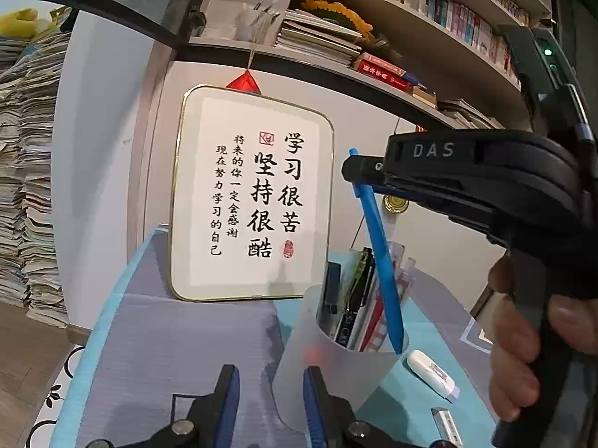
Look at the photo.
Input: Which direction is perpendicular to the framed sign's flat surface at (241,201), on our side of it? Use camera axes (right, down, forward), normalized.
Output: x=0.52, y=-0.02, z=-0.85
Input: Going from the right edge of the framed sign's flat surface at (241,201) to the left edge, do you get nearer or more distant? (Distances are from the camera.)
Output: Nearer
